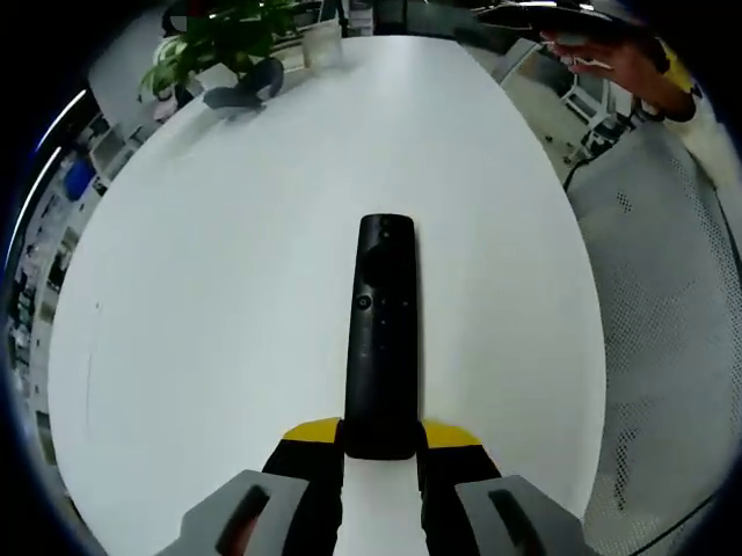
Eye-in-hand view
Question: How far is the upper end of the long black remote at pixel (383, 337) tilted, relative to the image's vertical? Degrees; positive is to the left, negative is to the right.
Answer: -1

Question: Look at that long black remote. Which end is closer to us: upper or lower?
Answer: The lower end.

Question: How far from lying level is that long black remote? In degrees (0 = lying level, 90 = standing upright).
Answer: 1 degree.

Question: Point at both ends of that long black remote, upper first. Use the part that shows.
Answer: (386, 214) and (380, 459)

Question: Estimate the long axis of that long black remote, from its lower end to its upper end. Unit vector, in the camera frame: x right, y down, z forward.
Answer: (0.04, -0.91, 0.42)

